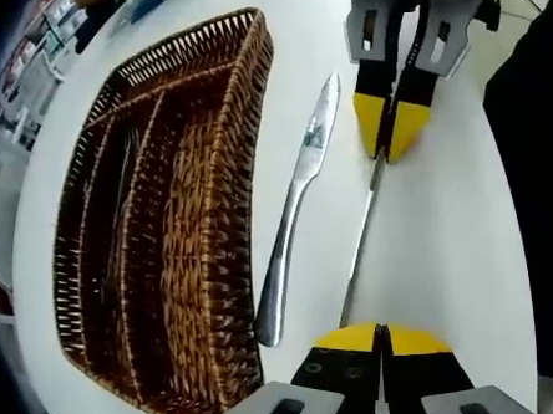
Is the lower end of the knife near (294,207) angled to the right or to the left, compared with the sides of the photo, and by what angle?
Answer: 16 degrees left
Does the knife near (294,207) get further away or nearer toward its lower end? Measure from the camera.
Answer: Nearer
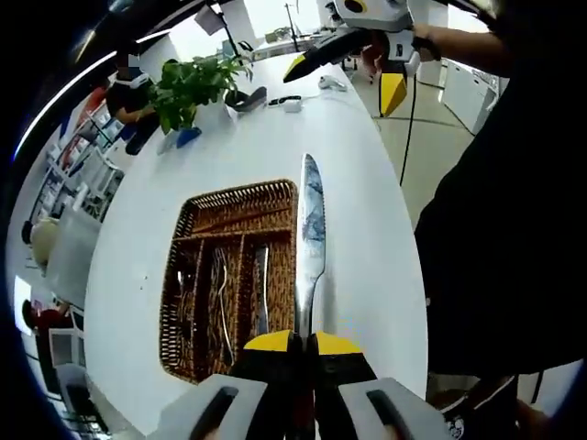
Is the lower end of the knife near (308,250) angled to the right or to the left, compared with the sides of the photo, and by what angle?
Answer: 4 degrees left
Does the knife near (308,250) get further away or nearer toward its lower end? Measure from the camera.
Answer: Nearer
